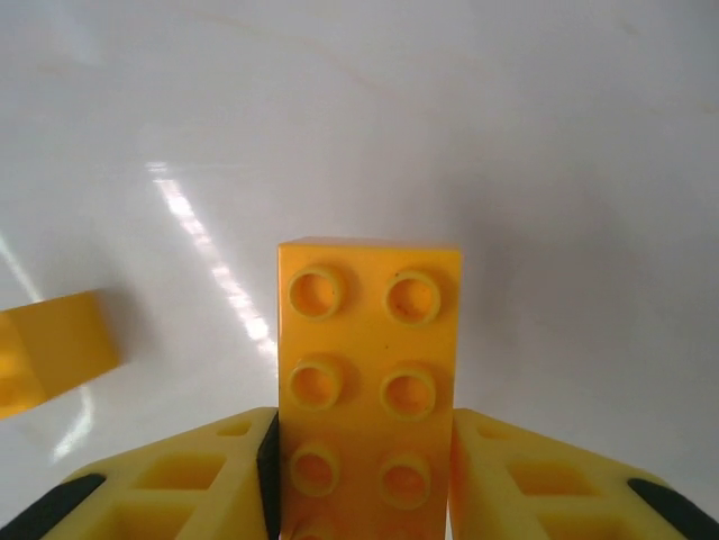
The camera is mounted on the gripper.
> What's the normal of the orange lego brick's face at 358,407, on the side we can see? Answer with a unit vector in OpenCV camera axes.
(-0.04, 0.08, -1.00)
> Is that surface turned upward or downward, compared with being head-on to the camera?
down
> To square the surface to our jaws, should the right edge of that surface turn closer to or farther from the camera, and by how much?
turn it farther from the camera by 2 degrees
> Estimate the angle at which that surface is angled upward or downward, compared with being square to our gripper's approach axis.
up by 22 degrees
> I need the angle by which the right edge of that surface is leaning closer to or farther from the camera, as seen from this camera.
closer by 3 degrees
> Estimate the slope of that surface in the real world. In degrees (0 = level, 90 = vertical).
9 degrees
